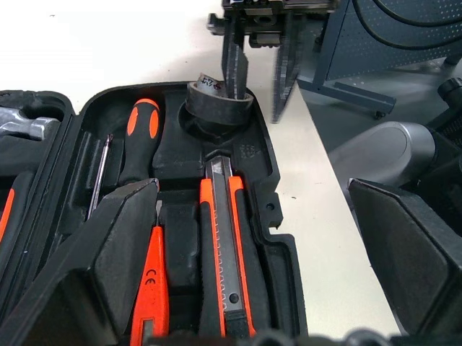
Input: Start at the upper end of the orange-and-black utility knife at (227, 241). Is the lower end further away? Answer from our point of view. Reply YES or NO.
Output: NO
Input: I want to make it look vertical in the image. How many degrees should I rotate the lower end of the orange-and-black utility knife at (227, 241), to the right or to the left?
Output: Turn it to the left by 6 degrees
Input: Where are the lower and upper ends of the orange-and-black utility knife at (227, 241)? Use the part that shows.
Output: (237, 338) and (218, 155)
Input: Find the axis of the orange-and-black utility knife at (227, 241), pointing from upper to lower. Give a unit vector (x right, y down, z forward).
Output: [0.10, 0.76, -0.64]
